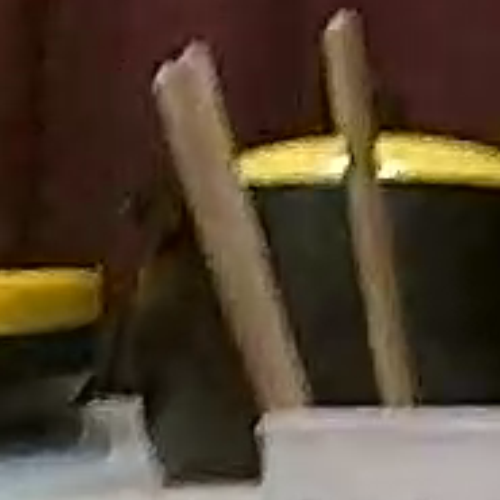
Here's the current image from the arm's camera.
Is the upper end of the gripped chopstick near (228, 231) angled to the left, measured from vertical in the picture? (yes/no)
Yes

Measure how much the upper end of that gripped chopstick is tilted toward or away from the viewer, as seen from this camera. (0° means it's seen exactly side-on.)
1° toward the viewer

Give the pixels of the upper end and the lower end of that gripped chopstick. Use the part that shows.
(170, 50) and (288, 414)

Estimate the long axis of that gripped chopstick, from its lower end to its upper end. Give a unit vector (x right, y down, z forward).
(-0.32, -0.95, -0.04)

